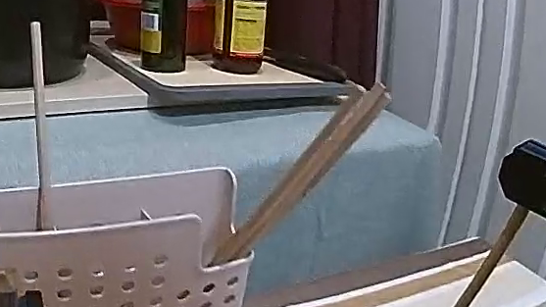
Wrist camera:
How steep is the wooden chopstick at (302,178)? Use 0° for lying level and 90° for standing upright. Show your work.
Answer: Ends: lower (216,266); upper (382,85)
Axis, upper to lower (right, down, forward): x=-0.65, y=0.71, z=0.27
Up: x=0.12, y=-0.94, z=-0.31
Result: 56 deg
